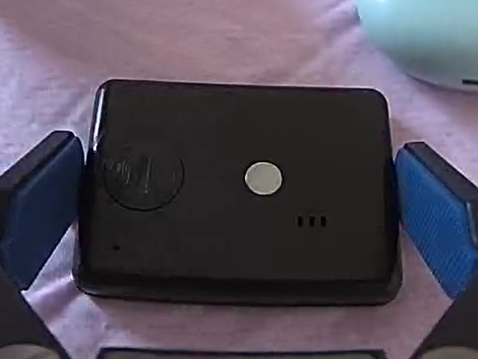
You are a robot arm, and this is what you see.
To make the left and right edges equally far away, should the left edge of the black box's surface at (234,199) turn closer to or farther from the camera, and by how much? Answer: 0 degrees
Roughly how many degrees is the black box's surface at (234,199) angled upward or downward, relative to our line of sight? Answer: 20 degrees up
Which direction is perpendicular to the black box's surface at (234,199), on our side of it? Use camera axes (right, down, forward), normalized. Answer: (0.01, -0.37, -0.93)
